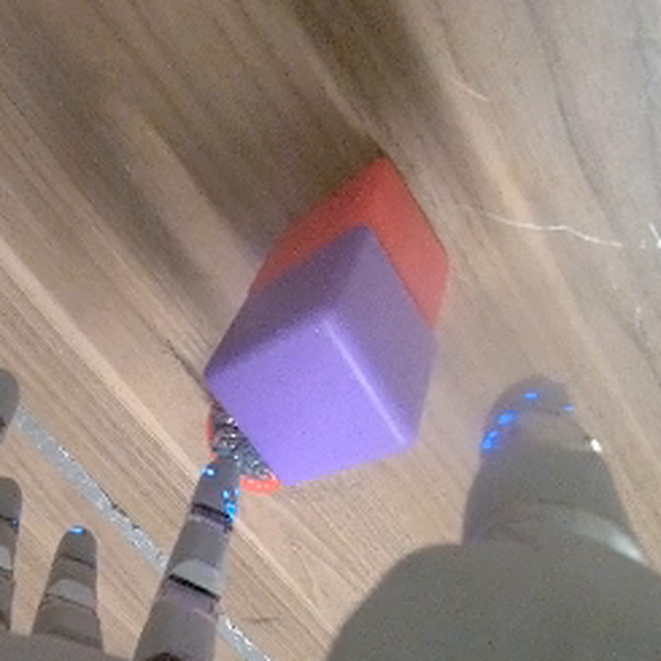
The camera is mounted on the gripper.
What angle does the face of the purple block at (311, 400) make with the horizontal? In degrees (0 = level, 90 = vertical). 3 degrees
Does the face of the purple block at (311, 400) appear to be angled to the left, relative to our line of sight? Yes
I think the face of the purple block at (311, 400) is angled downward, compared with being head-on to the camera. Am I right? Yes
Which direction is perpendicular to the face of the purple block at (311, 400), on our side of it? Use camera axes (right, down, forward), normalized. (-0.19, 0.56, -0.80)
